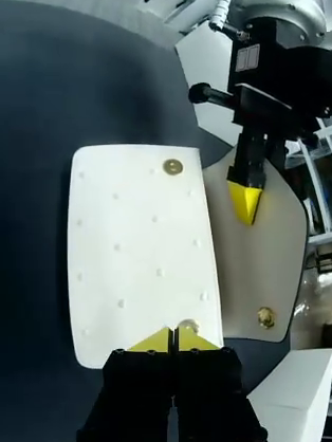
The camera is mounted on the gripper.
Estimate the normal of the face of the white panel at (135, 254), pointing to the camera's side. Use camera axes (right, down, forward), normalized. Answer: x=0.17, y=-0.32, z=-0.93
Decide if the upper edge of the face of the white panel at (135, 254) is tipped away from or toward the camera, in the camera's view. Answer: Away from the camera.
